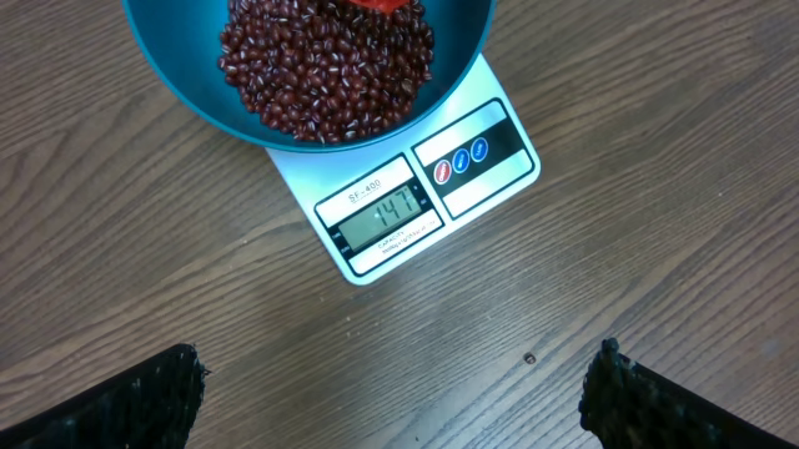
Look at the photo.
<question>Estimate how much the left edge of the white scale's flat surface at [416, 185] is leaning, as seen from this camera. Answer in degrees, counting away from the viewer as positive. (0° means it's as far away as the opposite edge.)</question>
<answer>-9</answer>
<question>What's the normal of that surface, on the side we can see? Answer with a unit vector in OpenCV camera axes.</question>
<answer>(0.12, 0.09, -0.99)</answer>
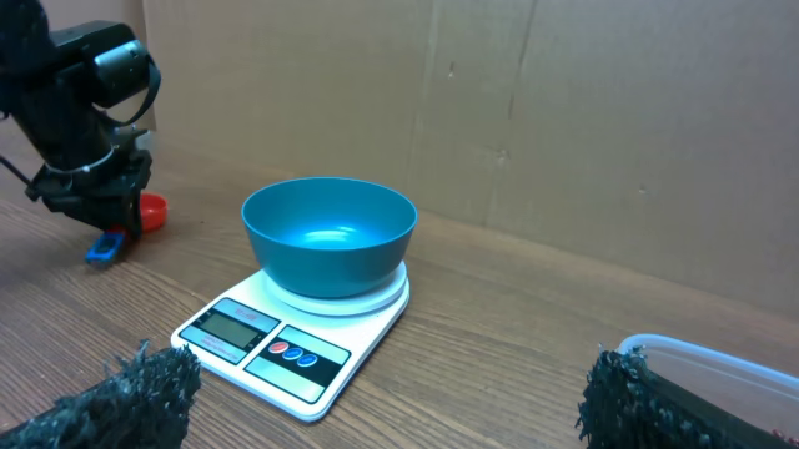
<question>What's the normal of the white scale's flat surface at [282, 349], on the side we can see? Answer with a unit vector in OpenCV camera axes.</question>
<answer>(0.06, -0.86, -0.51)</answer>
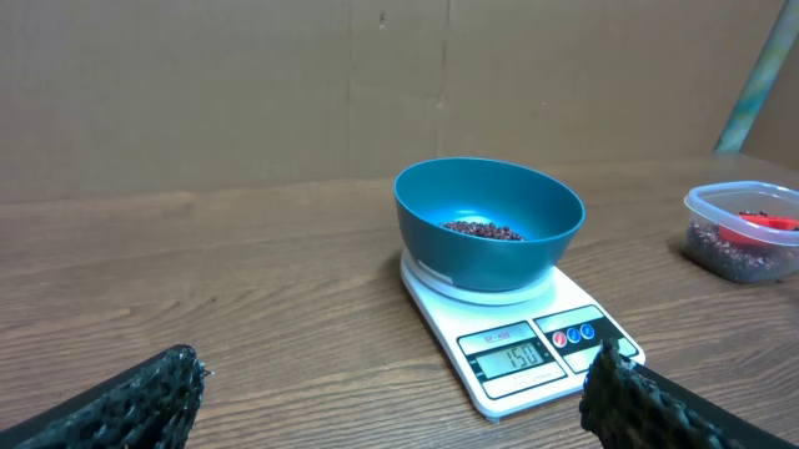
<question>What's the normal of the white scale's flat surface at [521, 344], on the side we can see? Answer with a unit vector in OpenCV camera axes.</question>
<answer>(0.10, -0.81, -0.58)</answer>
